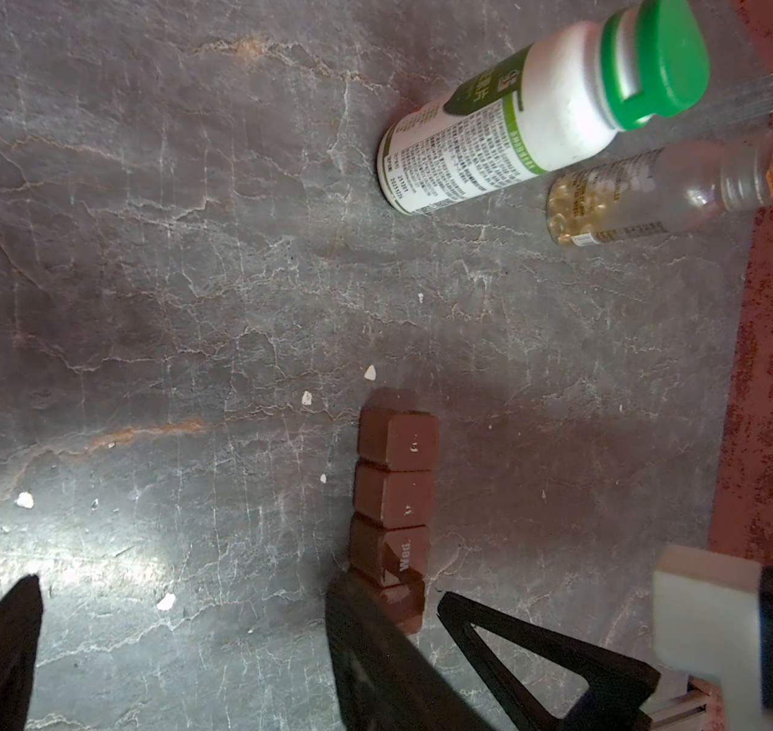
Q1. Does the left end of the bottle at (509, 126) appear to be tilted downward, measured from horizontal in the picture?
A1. Yes.

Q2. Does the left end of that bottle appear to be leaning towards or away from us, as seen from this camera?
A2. Away.

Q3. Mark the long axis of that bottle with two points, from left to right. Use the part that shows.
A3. (380, 184) and (705, 37)

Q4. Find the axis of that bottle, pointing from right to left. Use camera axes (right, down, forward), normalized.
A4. (-0.83, 0.03, 0.55)

